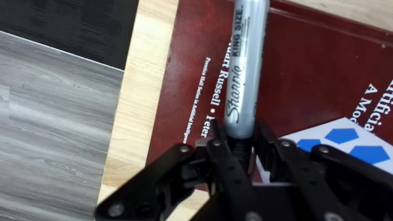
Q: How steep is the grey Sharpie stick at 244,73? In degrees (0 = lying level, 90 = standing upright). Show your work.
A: Ends: upper 251,0; lower 237,139
Axis, lower to upper (right, down, forward): x=0.04, y=-0.96, z=-0.27
Up: x=-0.05, y=0.35, z=-0.94
Result: 5 degrees
